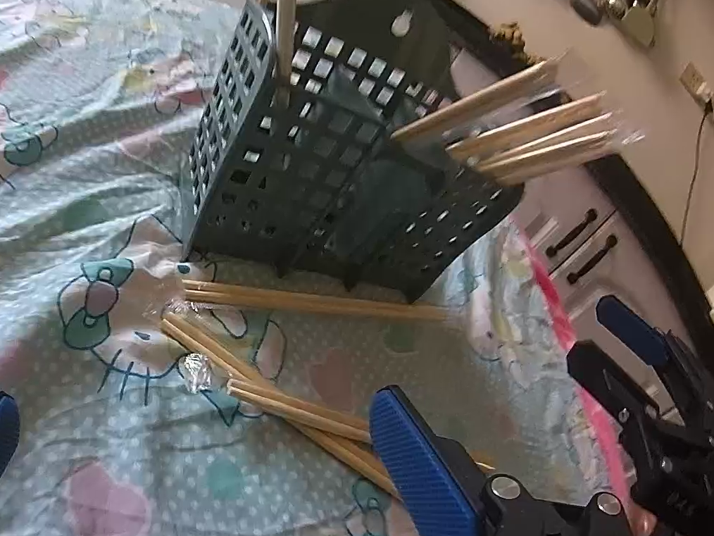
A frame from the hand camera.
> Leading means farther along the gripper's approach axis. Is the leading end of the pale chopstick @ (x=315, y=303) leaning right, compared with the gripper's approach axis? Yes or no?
yes
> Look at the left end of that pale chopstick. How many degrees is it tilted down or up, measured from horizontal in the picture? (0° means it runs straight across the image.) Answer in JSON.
{"direction": "up", "degrees": 5}
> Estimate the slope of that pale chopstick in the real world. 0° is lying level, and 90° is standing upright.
0°
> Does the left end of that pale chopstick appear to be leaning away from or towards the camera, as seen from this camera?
towards
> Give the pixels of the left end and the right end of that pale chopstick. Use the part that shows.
(x=183, y=291) and (x=447, y=314)
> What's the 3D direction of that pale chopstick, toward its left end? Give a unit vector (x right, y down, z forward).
(-0.75, -0.11, -0.65)
